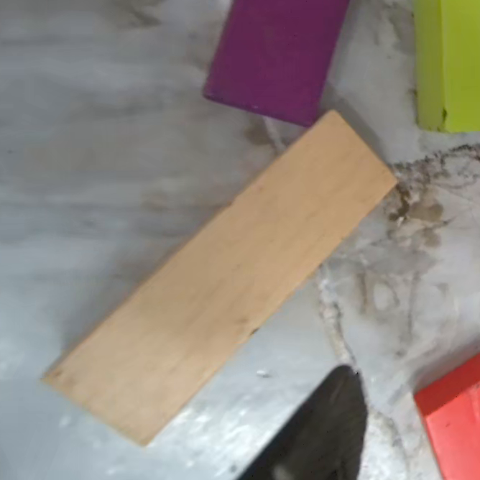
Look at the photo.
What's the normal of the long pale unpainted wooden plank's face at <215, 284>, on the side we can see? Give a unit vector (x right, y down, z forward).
(-0.04, 0.22, -0.98)

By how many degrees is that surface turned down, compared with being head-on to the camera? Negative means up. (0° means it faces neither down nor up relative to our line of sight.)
16

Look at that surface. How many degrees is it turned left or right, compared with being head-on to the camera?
Left by 4 deg.

